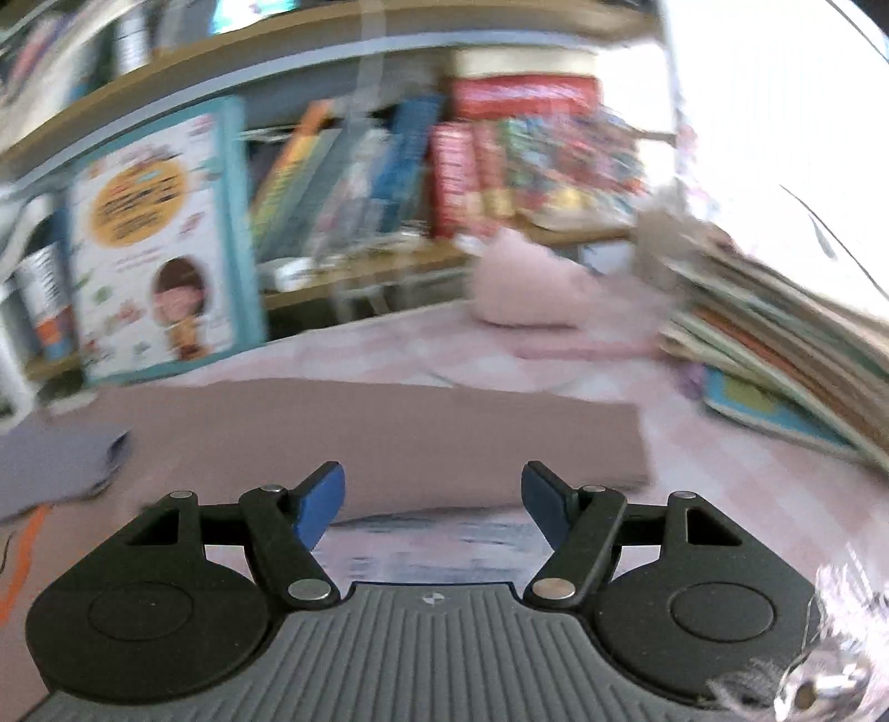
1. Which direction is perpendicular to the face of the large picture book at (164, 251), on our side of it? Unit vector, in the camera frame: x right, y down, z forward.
(0.11, 0.16, -0.98)
